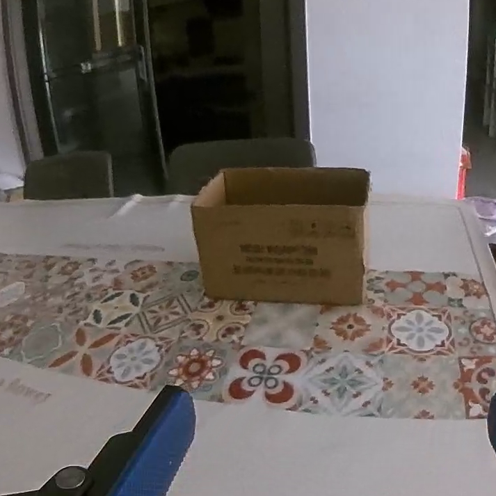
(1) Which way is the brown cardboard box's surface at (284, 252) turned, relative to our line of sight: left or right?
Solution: Left
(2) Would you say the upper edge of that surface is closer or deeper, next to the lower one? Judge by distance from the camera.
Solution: Closer
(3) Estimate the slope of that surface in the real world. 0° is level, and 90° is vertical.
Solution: 90°
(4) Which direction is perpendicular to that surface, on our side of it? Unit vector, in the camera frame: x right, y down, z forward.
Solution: (-0.27, 0.50, -0.82)
